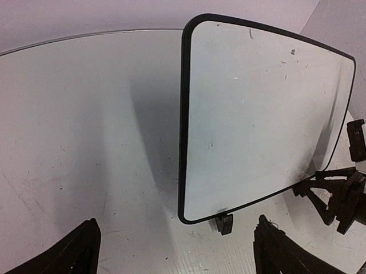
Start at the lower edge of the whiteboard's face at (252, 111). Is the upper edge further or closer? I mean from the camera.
Closer
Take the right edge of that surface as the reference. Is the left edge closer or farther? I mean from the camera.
Closer
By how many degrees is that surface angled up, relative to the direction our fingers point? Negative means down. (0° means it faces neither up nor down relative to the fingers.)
0
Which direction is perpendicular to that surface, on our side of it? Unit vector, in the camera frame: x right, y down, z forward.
(0.40, 0.42, -0.81)
